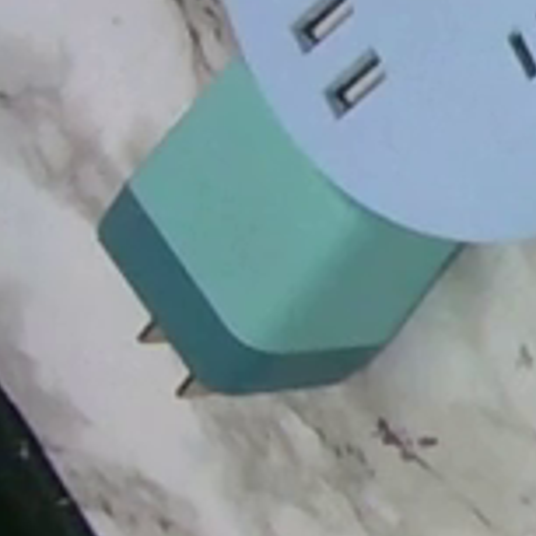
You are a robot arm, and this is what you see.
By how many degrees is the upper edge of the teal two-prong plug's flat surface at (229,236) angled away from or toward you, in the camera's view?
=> toward me by 2°
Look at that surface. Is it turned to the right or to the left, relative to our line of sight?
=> to the left
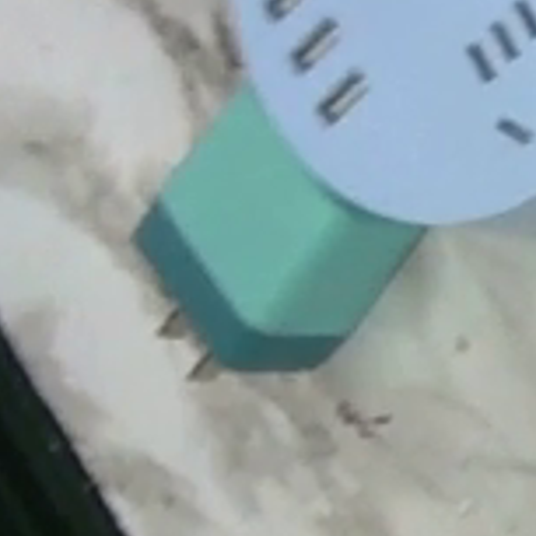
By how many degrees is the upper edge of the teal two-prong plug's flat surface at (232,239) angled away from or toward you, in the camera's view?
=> away from me by 3°
